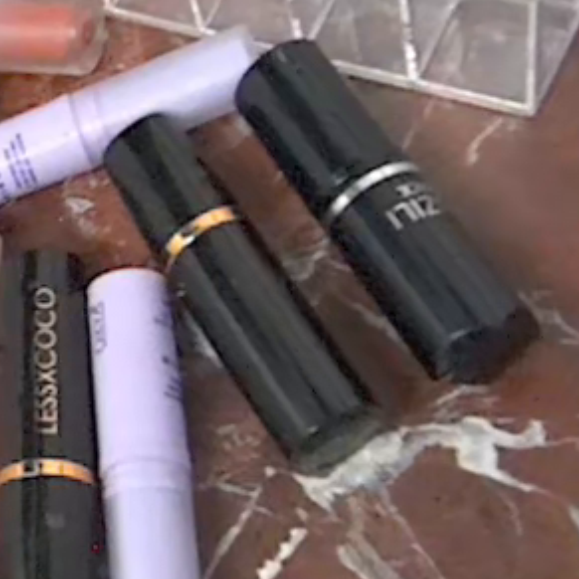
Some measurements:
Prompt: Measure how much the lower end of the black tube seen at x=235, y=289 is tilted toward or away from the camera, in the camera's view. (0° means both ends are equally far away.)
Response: 27° toward.

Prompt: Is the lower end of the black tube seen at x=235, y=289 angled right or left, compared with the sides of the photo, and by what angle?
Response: 33° right.

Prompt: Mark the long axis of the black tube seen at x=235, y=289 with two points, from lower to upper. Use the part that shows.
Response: x=345, y=459 and x=130, y=126

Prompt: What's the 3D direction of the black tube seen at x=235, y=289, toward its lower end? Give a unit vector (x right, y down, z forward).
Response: x=0.50, y=0.75, z=-0.43

